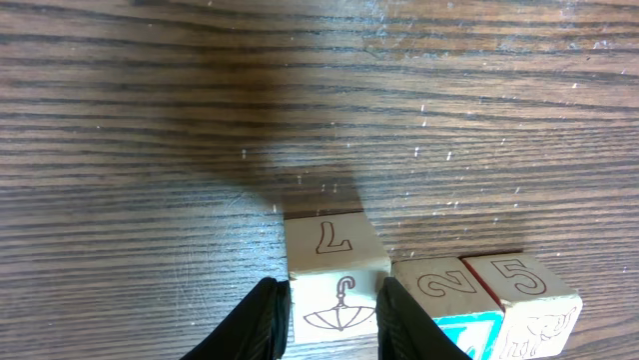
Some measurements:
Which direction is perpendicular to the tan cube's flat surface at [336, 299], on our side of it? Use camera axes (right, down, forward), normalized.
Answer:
x=0.11, y=0.31, z=-0.94
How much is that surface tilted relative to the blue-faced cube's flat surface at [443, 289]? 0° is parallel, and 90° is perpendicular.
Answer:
83 deg
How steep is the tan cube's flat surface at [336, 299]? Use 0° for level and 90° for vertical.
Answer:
6 deg
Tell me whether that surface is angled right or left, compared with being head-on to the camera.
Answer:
Right
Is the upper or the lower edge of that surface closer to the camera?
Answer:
Upper
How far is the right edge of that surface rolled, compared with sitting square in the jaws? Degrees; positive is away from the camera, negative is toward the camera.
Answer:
7
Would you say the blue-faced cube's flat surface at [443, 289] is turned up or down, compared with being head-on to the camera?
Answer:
Up
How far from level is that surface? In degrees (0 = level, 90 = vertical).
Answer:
89 deg
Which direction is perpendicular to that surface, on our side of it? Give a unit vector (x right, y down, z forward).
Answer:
x=0.01, y=-0.90, z=-0.43
